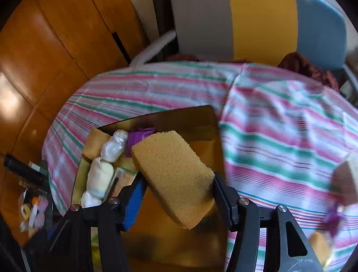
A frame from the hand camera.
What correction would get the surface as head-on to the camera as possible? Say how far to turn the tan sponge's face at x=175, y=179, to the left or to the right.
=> turn it 3 deg to the left
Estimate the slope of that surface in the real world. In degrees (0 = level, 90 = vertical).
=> 21 deg
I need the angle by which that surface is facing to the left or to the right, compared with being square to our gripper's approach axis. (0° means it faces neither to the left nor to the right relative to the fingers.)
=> 5 deg to the right
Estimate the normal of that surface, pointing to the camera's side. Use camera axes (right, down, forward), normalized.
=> (0.08, -0.43, -0.90)
